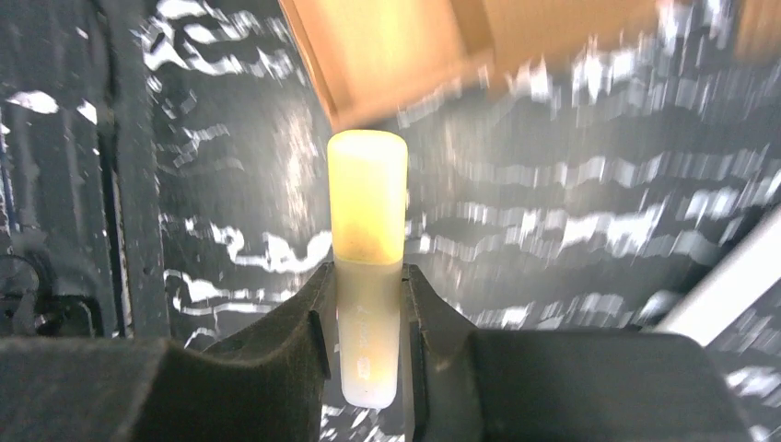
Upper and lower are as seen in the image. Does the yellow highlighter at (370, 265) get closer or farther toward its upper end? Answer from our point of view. Closer.
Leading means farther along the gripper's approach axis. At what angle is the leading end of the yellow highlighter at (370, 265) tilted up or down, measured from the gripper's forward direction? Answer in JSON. {"direction": "up", "degrees": 69}
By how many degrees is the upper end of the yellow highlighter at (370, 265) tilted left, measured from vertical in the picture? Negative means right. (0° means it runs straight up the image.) 0
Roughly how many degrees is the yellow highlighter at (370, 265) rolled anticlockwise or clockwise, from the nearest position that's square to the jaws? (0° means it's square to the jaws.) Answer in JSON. {"direction": "clockwise", "degrees": 1}
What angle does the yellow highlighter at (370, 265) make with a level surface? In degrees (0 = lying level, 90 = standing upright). 19 degrees.
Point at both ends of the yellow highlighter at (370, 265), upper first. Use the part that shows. (370, 131) and (370, 408)
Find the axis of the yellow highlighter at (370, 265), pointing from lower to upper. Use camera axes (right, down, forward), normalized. (0.02, -0.88, -0.48)
